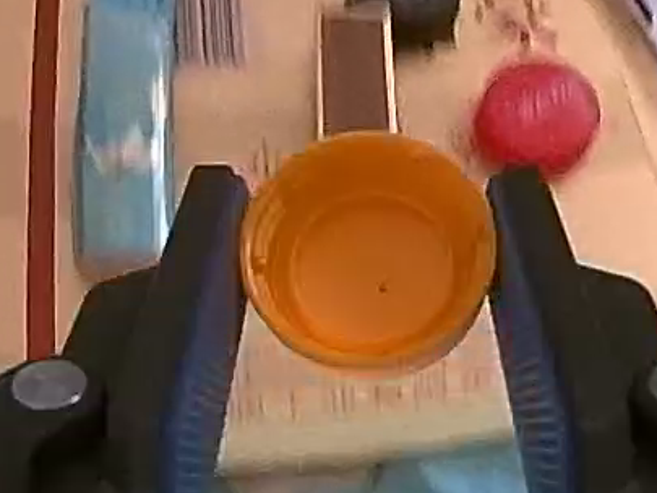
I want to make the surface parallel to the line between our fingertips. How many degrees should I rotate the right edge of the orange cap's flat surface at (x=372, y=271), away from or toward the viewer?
Turn it 2 deg away from the viewer.
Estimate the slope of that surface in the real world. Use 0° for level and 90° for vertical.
19 deg.
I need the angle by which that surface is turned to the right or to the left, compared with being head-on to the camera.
1 deg to the left.
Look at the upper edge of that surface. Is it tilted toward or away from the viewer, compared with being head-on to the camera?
Away from the viewer.
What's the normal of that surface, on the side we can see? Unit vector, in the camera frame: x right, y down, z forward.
[-0.06, -0.21, -0.98]
